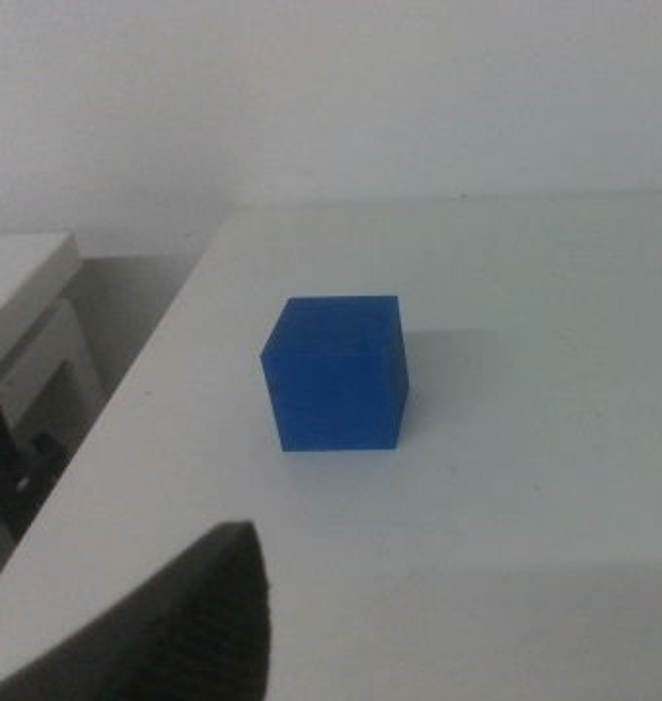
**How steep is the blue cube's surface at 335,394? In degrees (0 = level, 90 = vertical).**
87 degrees.

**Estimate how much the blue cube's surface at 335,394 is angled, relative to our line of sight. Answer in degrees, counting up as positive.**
-38

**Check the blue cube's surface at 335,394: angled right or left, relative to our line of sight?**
Left.

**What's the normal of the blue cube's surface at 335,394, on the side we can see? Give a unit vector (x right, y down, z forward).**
(-0.15, 0.56, -0.81)

